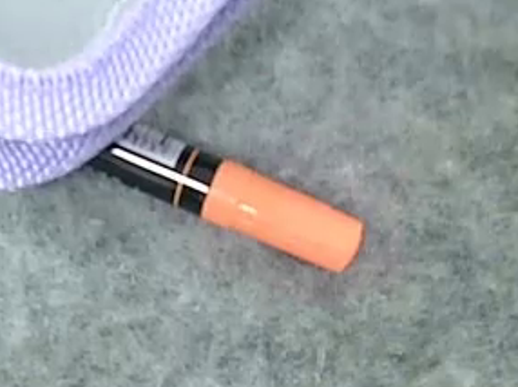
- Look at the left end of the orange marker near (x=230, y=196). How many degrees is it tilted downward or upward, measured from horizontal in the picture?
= 25° up.
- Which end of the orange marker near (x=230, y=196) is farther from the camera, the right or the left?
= Left.
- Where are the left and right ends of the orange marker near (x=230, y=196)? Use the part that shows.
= (x=100, y=136) and (x=356, y=253)
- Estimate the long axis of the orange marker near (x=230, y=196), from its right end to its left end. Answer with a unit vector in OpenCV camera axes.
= (-0.90, -0.40, 0.17)
